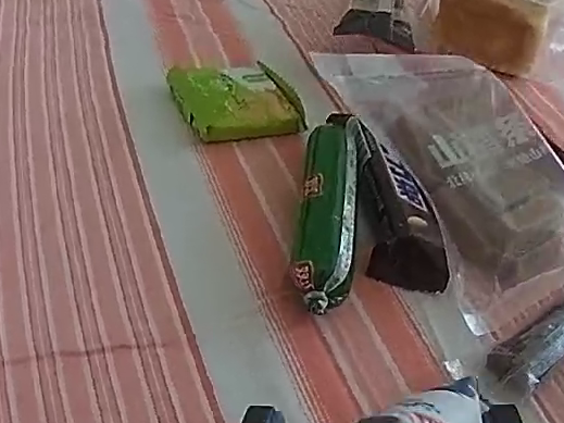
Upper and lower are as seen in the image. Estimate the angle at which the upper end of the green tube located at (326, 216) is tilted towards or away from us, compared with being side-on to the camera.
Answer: away by 47 degrees
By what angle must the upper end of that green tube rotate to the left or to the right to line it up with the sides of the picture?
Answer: turn it left by 5 degrees
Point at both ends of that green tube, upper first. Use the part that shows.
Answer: (336, 118) and (318, 313)
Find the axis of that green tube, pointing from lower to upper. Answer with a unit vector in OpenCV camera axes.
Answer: (0.11, -0.69, 0.72)
